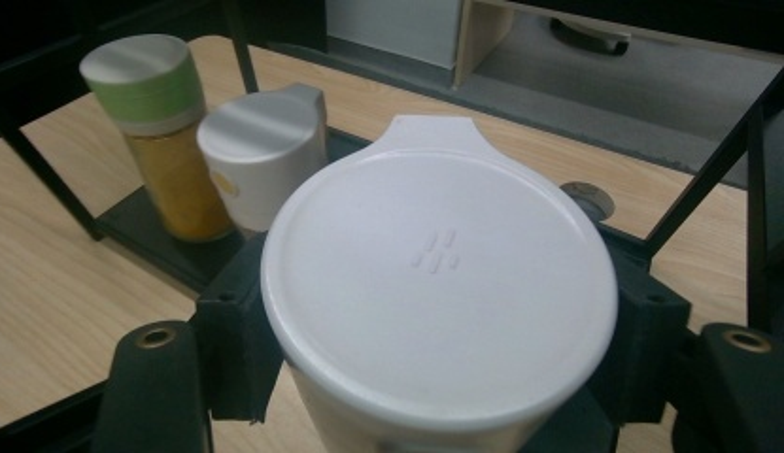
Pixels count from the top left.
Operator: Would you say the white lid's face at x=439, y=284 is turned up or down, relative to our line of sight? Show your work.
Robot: Normal (right, down, forward): (-0.02, -0.69, -0.72)
Result: Up
